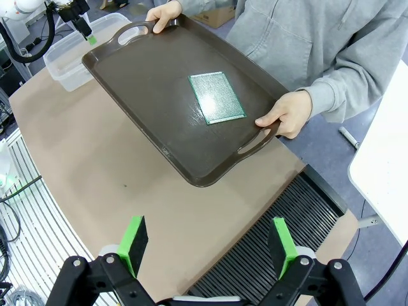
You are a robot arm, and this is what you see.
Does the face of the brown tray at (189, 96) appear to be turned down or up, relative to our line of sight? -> Up.
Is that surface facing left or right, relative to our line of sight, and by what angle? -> Right by 7 degrees.
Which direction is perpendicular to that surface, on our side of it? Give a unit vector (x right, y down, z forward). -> x=0.15, y=-0.39, z=-0.91
